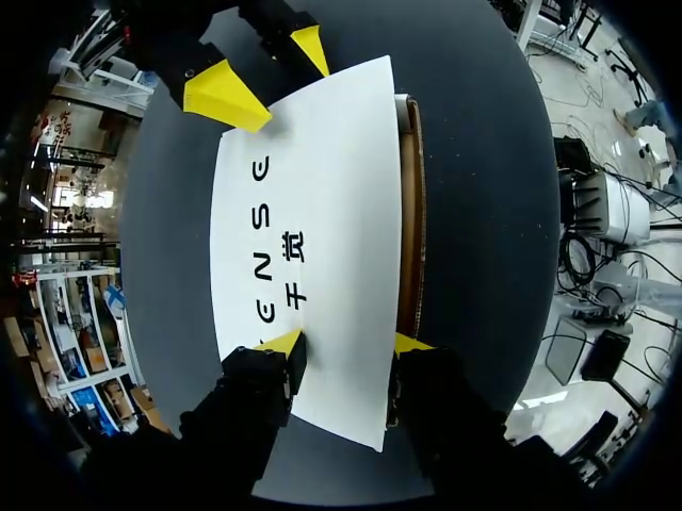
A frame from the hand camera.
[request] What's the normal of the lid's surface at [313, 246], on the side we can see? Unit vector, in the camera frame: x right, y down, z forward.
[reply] x=-0.49, y=0.08, z=-0.87
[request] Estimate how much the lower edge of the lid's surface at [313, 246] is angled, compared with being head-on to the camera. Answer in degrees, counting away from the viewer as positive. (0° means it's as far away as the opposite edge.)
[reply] 3
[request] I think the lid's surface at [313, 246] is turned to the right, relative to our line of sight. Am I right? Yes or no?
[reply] No
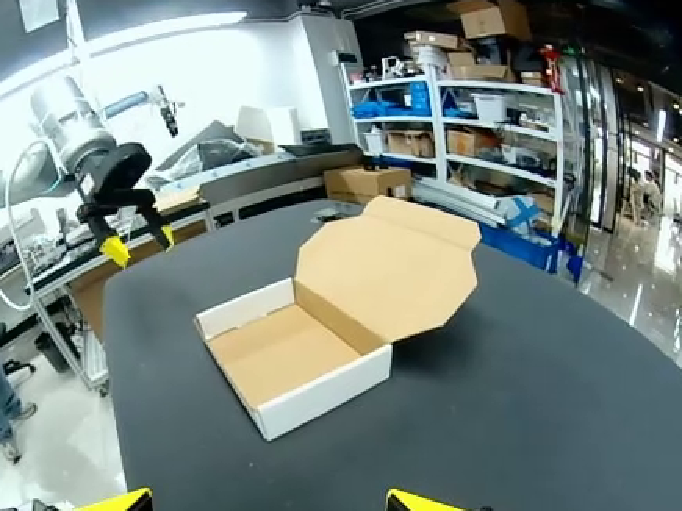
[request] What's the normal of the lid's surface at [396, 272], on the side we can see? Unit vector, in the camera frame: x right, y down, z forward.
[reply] x=-0.42, y=-0.69, z=-0.58
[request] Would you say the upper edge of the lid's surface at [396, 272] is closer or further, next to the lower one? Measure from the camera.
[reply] Further
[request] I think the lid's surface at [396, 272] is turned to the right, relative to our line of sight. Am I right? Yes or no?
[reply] No
